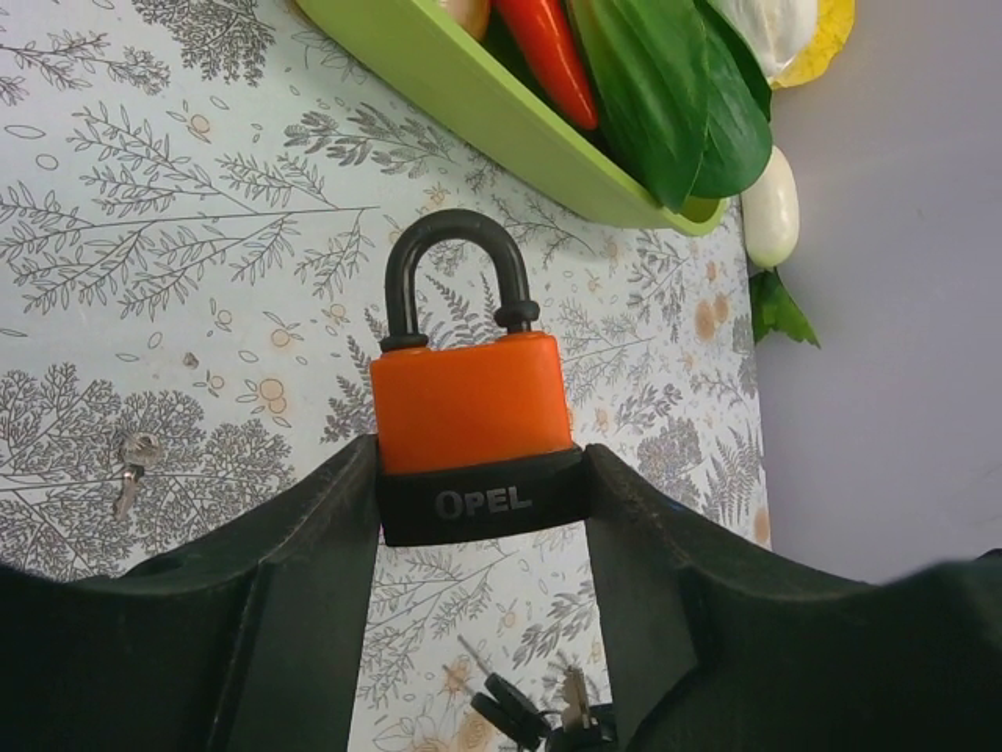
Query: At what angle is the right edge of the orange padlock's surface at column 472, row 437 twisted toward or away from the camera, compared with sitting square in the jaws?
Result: Toward by 4 degrees
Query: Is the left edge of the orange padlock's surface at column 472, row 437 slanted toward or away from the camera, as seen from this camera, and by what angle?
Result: Away by 6 degrees
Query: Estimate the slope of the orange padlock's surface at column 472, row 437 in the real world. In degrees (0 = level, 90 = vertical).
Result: 49 degrees
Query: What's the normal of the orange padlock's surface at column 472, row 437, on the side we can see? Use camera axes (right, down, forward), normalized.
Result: (-0.06, -0.04, -1.00)
